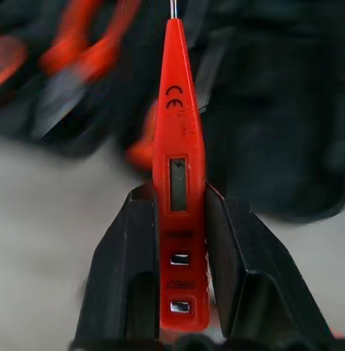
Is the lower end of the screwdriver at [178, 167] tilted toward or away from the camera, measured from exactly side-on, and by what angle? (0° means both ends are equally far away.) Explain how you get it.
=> Ends: lower [183, 330]; upper [174, 0]
Axis, upper to lower (right, down, forward): x=0.03, y=1.00, z=-0.01
Result: 3 degrees toward
